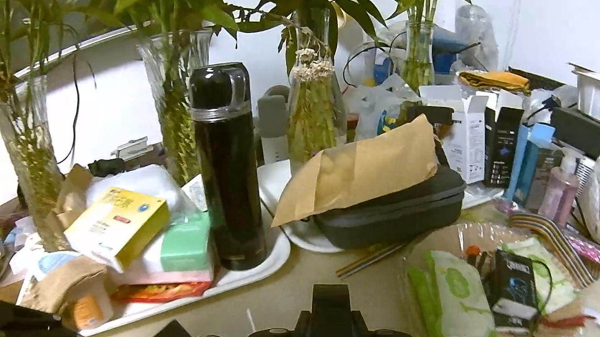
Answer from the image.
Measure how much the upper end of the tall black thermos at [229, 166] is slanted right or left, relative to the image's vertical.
Left by 8 deg.
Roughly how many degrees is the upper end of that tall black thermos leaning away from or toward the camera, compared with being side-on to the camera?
Toward the camera by 26 deg.
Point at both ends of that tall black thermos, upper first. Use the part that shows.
[218, 63] and [247, 270]
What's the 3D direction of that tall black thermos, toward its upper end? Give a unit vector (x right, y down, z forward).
x=-0.03, y=-0.91, z=-0.41
